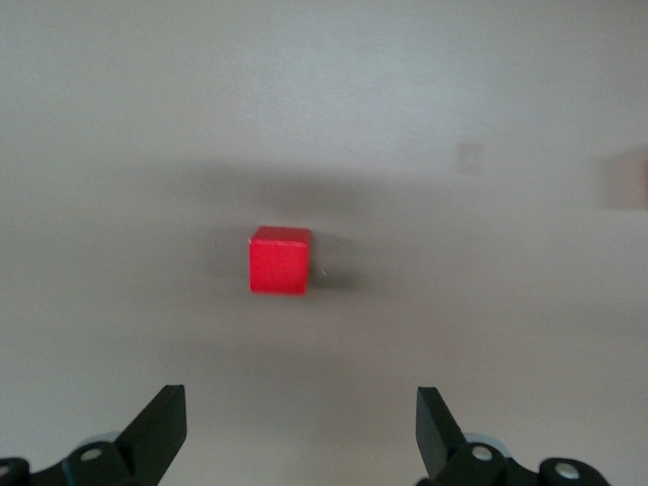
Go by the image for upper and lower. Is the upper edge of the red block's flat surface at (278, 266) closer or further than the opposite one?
Closer.
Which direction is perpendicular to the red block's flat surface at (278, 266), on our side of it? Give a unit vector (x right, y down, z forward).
(0.00, 0.23, -0.97)
